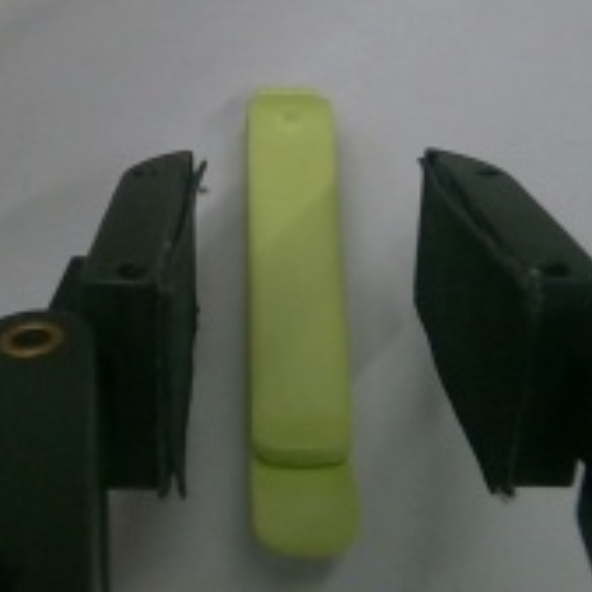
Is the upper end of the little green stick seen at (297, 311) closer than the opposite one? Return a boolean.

false

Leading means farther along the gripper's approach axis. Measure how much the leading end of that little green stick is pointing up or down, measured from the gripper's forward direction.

46° up

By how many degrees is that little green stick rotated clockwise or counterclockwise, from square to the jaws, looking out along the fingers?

0°

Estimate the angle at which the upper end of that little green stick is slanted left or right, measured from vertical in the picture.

2° left

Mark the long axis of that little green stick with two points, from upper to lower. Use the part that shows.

(287, 88) and (306, 558)

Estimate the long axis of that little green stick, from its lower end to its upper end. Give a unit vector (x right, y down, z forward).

[-0.03, -0.95, 0.30]

